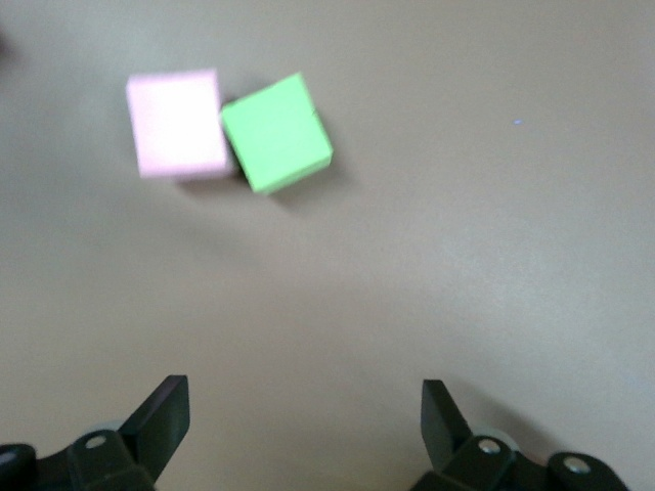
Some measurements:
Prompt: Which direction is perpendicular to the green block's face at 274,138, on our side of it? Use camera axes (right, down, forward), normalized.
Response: x=0.04, y=0.12, z=-0.99

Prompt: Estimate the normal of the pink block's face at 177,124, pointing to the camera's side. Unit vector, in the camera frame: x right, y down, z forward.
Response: x=0.05, y=0.11, z=-0.99

